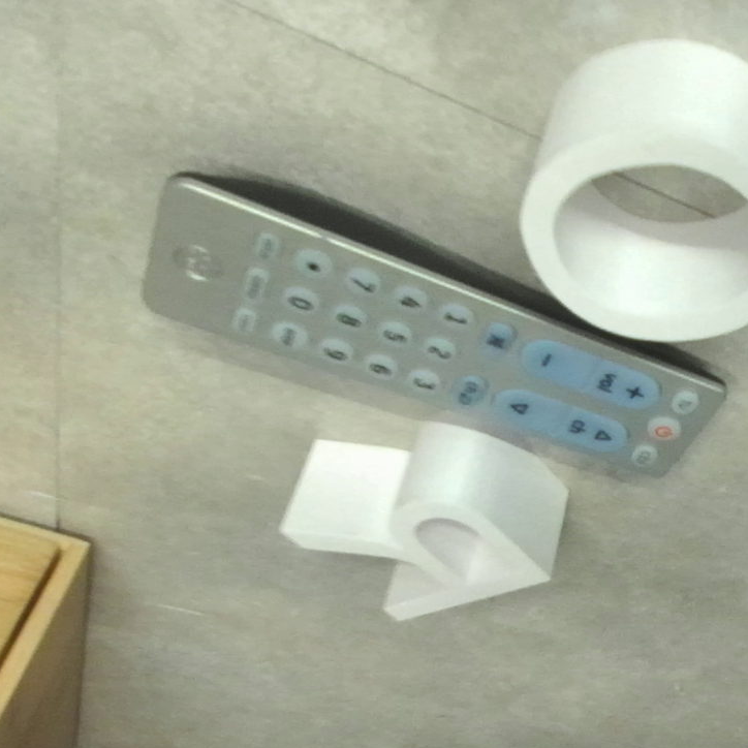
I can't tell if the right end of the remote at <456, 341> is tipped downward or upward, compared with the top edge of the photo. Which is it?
downward
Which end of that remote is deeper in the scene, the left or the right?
the right end
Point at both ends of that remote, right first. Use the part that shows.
<705, 447> and <154, 213>
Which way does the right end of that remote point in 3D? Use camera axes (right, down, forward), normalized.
[0.92, 0.37, 0.10]
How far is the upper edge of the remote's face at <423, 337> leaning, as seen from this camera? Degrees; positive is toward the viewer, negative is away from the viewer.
42
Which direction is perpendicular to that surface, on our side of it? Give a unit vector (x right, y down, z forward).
[-0.18, 0.69, -0.70]
